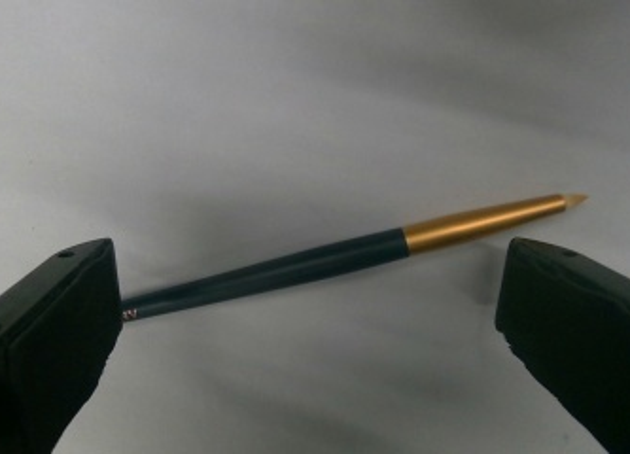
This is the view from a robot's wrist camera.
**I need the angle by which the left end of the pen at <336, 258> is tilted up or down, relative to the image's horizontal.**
14° down.

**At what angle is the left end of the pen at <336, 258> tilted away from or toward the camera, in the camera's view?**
5° away from the camera.

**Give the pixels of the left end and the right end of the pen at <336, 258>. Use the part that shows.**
<122, 312> and <583, 195>

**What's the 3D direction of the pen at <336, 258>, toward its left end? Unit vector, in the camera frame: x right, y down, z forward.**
x=-0.96, y=0.26, z=0.10

